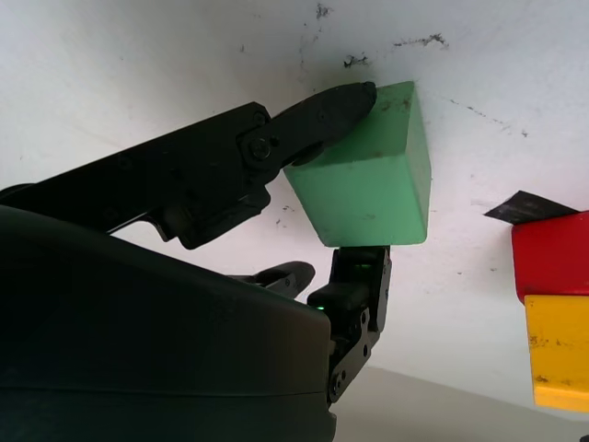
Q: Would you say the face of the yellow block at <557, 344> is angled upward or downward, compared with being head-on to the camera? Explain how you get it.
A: Normal (right, down, forward): x=-0.48, y=-0.53, z=-0.70
Result: Upward.
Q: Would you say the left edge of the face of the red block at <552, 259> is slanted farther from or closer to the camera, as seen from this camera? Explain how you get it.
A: Normal (right, down, forward): x=-0.62, y=-0.53, z=-0.59
Result: Farther from the camera.
